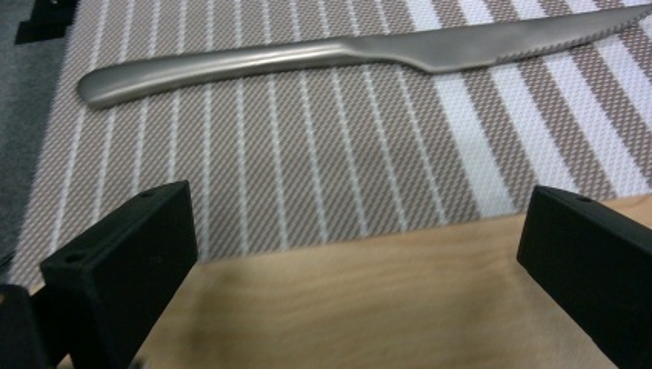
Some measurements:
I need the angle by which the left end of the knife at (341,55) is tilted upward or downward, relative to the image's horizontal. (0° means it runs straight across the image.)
downward by 5°

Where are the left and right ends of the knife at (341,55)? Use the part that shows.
(74,80) and (647,26)

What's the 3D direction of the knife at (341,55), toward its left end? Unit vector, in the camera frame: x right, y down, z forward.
[-1.00, 0.09, 0.01]

